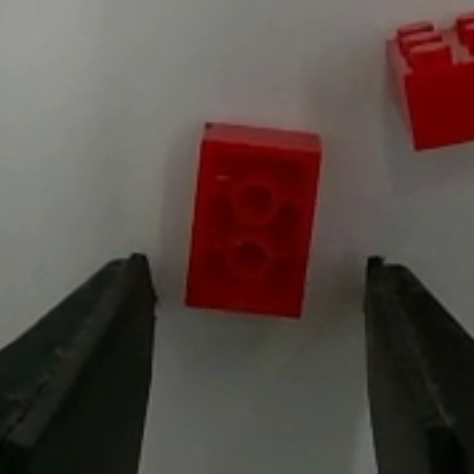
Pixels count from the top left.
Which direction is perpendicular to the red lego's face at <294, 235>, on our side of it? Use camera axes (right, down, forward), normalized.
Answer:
x=-0.09, y=0.32, z=-0.94
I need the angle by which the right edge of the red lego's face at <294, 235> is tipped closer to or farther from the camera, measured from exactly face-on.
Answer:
closer by 2 degrees
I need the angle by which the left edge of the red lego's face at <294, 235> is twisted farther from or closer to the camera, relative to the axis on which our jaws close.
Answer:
farther by 2 degrees
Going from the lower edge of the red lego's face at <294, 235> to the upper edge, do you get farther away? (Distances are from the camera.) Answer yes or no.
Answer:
no
